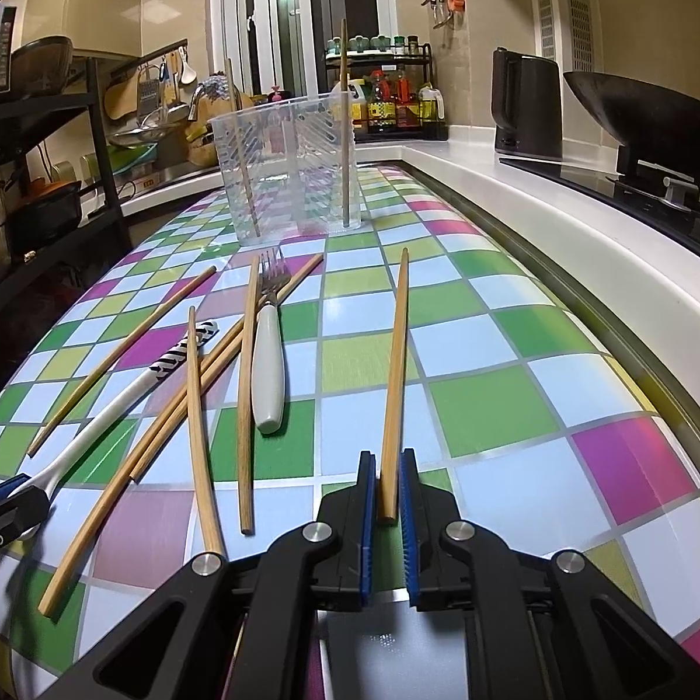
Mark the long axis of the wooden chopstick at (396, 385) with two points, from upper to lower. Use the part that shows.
(405, 248) and (385, 523)
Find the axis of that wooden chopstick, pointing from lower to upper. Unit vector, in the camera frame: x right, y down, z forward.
(0.15, -0.60, 0.79)
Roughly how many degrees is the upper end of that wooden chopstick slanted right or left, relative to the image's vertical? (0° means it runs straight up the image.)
Right by 4 deg.
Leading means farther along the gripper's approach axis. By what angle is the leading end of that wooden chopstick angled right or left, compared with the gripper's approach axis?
Right by 5 deg.
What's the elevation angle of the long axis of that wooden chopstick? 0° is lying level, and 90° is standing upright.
0 deg.
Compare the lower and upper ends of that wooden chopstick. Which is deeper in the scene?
Upper.
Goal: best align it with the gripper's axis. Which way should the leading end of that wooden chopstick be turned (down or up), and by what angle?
Turn it down by 26 deg.
